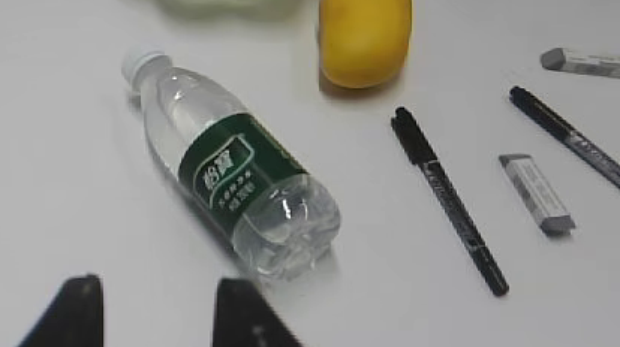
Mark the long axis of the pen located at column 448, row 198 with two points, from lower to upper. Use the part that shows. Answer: column 504, row 295 and column 395, row 109
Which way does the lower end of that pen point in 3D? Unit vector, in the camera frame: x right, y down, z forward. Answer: [0.31, 0.76, -0.57]
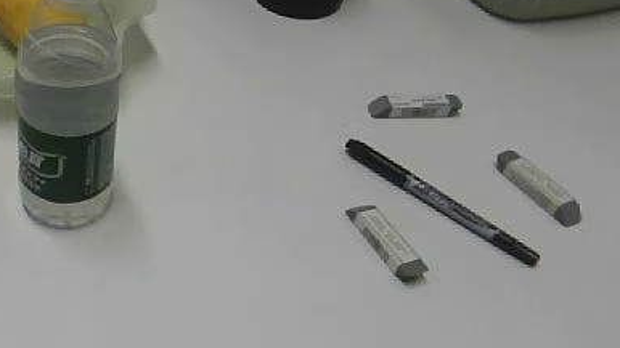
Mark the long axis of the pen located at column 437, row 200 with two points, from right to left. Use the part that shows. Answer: column 537, row 261 and column 345, row 143
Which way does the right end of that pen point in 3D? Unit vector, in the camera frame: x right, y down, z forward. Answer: [0.78, 0.53, -0.33]
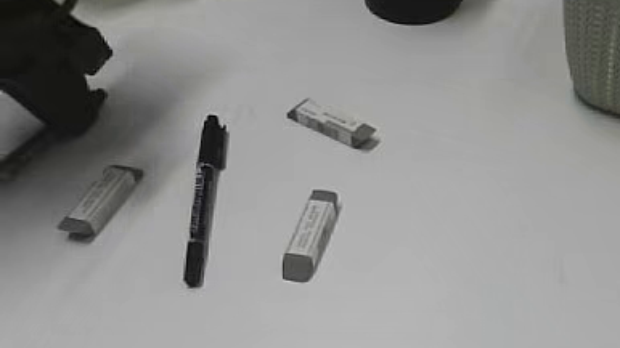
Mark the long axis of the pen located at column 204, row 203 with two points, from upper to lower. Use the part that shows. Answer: column 217, row 116 and column 190, row 287
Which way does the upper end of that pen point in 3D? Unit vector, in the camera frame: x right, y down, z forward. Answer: [0.05, -0.67, 0.74]
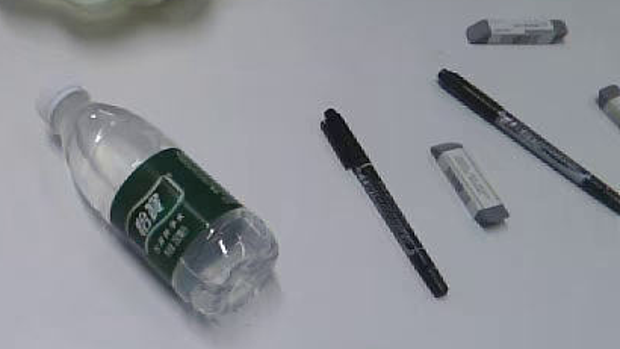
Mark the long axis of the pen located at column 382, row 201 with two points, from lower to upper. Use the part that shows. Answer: column 443, row 295 and column 325, row 111
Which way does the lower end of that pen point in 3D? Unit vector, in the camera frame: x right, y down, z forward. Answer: [0.44, 0.76, -0.48]
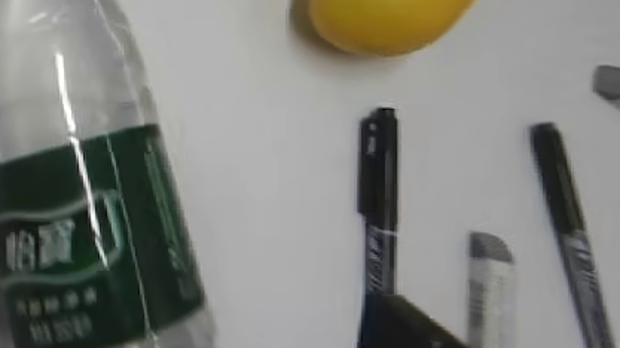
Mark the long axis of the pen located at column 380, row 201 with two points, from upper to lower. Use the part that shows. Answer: column 378, row 107 and column 382, row 296
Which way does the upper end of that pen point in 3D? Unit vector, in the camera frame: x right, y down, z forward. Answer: [0.00, -1.00, 0.07]
